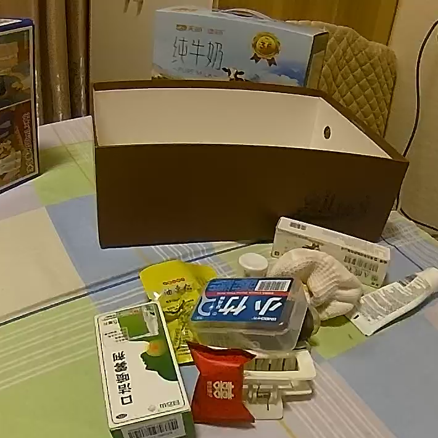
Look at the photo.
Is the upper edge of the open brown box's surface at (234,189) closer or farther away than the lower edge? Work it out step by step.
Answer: Normal (right, down, forward): x=0.23, y=0.56, z=-0.80
Result: Closer
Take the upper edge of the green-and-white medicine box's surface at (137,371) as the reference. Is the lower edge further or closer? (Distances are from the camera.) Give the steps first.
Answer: Normal (right, down, forward): x=-0.05, y=-0.85, z=-0.53
Result: Closer
